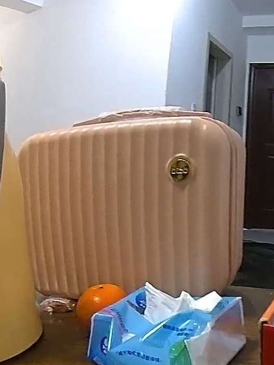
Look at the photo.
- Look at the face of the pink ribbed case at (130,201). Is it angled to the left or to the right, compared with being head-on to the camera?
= Left.
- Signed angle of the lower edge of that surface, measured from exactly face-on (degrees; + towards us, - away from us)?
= -7
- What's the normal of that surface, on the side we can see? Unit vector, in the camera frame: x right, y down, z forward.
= [-0.44, 0.06, -0.89]
